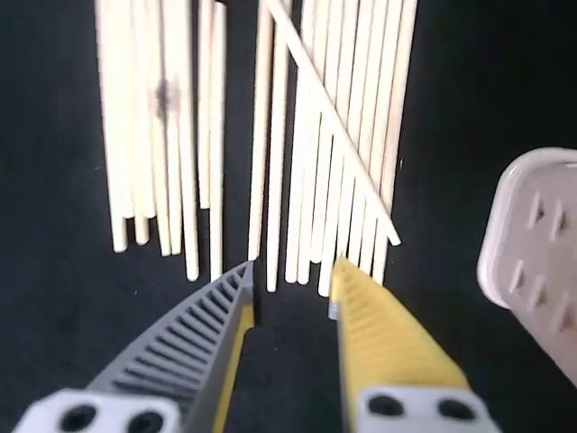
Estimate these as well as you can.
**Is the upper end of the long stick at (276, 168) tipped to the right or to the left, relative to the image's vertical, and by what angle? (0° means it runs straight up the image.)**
to the right by 2°

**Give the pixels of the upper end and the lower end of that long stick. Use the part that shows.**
(282, 34) and (271, 291)

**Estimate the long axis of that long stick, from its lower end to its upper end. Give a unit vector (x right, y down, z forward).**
[0.05, -0.97, -0.22]

